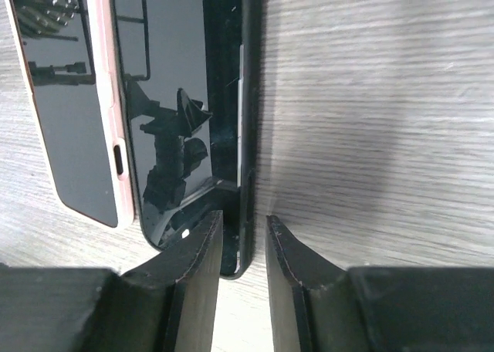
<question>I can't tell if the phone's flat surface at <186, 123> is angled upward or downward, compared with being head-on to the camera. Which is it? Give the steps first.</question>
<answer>Normal (right, down, forward): [-0.49, 0.31, -0.81]
Result: down</answer>
